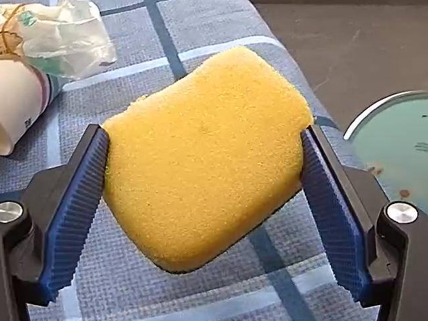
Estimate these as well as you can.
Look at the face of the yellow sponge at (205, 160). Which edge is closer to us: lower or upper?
the lower edge
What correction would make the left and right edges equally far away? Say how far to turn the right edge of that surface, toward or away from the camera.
turn it 2 degrees away from the camera
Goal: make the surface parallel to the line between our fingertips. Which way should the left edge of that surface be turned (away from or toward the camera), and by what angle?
turn it 3 degrees toward the camera
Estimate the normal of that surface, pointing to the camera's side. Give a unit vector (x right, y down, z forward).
[-0.01, -0.39, -0.92]
